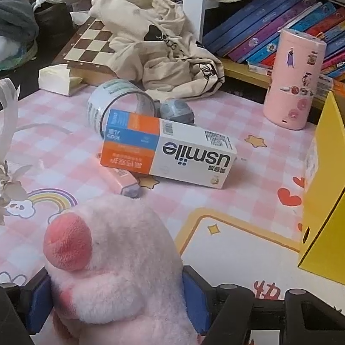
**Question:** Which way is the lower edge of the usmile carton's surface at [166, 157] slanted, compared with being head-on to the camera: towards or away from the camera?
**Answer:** Away.

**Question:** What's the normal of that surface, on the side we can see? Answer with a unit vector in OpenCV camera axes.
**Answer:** [0.04, 0.58, -0.81]

